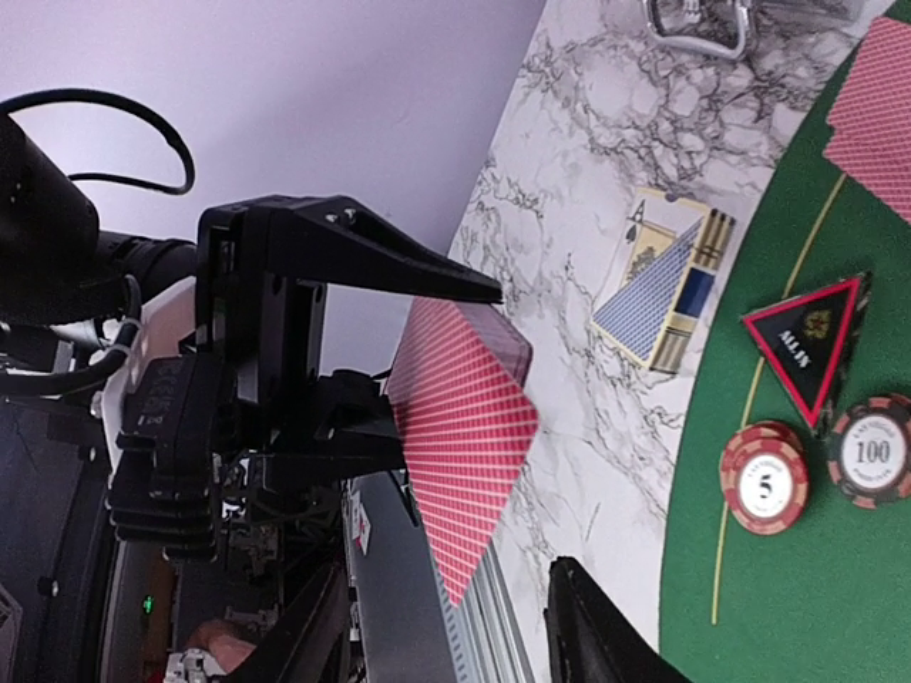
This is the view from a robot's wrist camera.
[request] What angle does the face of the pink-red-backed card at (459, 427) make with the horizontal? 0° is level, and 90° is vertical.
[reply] 2 deg.
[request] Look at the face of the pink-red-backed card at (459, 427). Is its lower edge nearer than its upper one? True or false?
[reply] True.
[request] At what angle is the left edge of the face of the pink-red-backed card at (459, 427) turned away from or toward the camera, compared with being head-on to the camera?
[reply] Away by 69 deg.
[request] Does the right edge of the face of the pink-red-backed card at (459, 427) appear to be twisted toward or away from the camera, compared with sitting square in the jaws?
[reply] Toward.
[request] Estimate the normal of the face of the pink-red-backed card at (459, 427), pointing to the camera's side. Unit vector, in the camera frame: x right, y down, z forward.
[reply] (-0.93, -0.16, -0.33)
